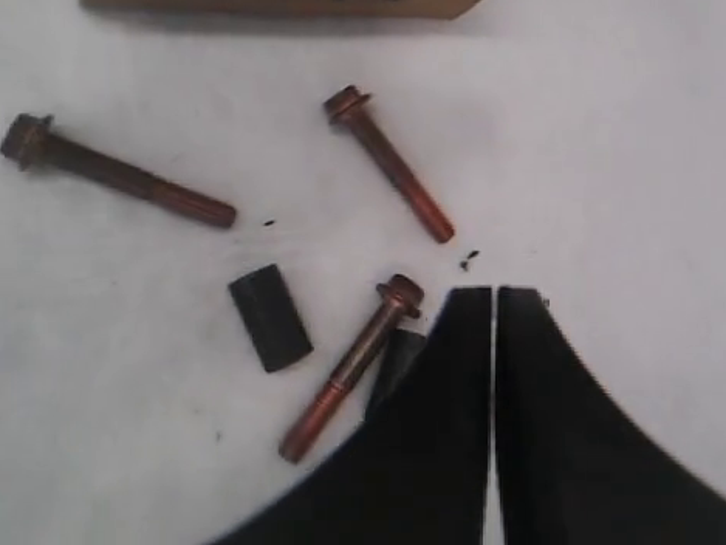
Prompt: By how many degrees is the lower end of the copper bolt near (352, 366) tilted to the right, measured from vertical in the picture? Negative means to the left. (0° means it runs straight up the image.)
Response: -35

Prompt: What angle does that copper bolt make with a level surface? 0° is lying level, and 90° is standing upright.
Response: 7 deg

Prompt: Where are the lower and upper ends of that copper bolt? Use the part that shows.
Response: (286, 460) and (413, 282)

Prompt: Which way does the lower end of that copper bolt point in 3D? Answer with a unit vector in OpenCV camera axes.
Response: [-0.59, 0.79, -0.19]

